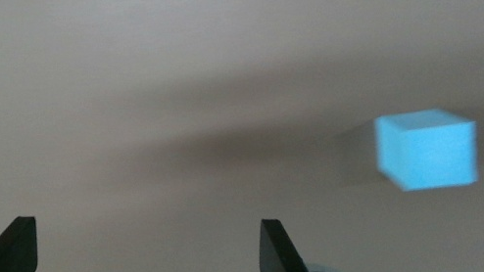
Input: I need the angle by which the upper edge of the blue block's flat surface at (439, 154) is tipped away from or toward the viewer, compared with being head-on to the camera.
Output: 17 degrees toward the viewer
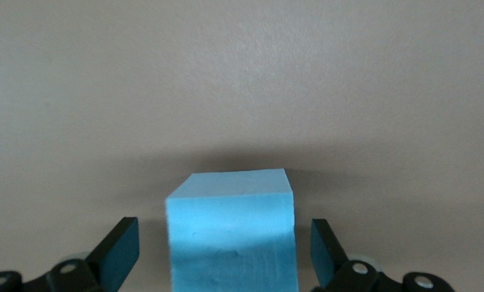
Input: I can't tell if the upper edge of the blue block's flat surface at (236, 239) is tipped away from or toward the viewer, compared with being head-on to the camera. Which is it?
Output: toward the viewer
